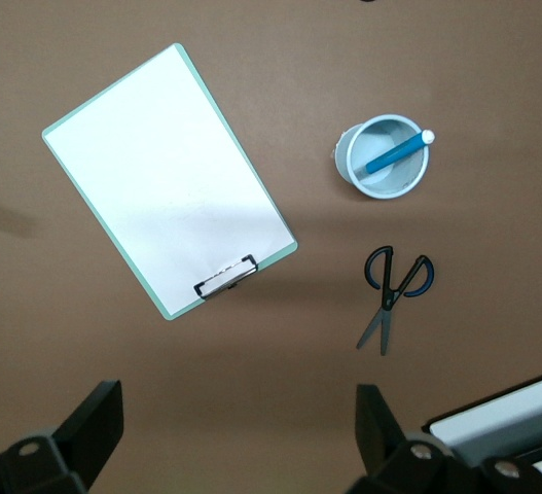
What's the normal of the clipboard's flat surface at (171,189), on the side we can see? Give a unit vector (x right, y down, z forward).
x=-0.01, y=0.21, z=-0.98
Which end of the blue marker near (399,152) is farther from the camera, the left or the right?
Left.
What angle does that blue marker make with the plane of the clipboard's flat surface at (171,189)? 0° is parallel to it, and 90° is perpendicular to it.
54 degrees.
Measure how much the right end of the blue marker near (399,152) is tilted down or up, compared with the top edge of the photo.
29 degrees up.
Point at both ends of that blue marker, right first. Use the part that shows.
(433,133) and (366,170)
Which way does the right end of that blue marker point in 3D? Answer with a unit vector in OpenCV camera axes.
x=0.44, y=-0.19, z=-0.88
